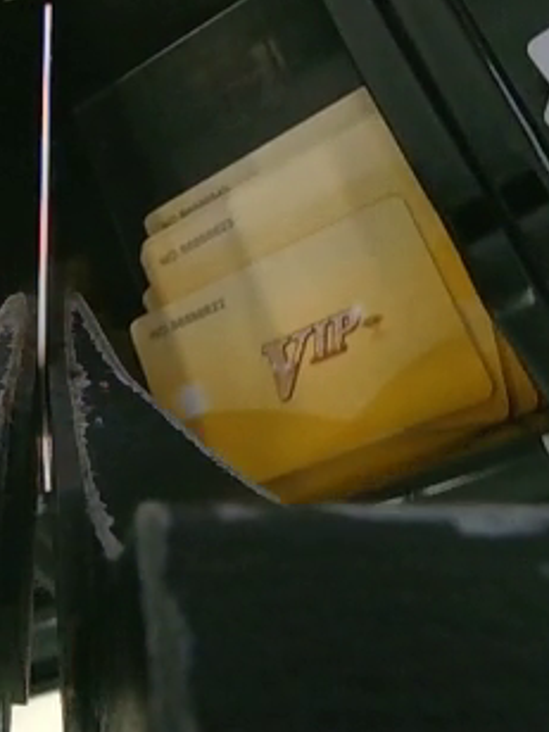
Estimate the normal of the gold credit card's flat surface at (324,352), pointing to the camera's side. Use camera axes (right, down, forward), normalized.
x=-0.35, y=-0.07, z=-0.93
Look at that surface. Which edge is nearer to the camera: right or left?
Right.
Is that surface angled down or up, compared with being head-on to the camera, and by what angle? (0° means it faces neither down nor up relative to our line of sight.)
Up by 5°.
